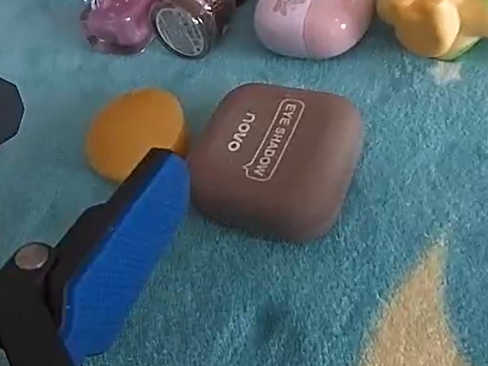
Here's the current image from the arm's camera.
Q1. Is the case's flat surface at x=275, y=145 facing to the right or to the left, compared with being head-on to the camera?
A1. To the left.

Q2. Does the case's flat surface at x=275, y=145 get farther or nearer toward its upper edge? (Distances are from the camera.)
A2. Farther.

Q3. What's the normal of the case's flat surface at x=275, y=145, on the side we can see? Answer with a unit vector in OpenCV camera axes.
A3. x=-0.29, y=-0.53, z=-0.80

